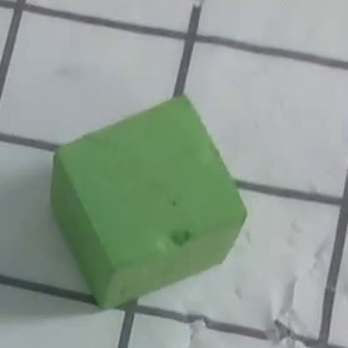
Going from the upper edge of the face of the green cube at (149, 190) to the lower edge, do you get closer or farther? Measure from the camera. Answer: Closer.
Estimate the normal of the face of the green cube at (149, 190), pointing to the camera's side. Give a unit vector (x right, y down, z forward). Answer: x=0.12, y=-0.39, z=-0.91
